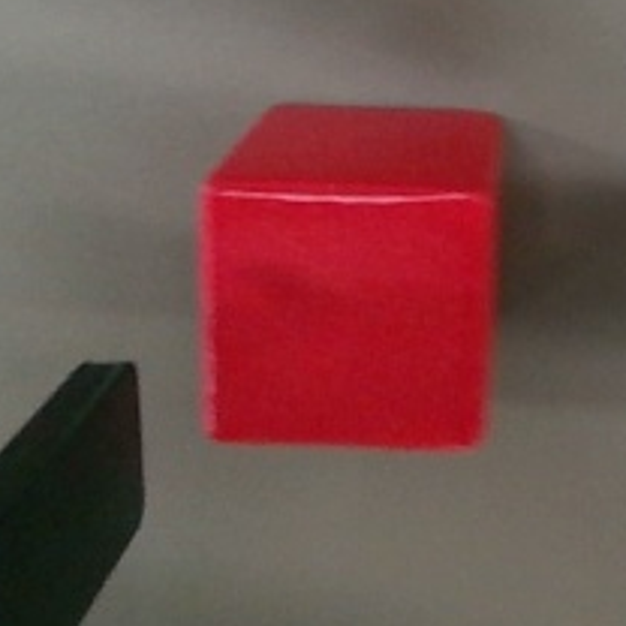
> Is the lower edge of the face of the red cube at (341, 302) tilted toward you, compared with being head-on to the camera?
no
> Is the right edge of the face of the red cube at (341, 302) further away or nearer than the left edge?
nearer
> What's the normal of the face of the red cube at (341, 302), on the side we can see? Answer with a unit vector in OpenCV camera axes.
x=-0.17, y=0.44, z=-0.88
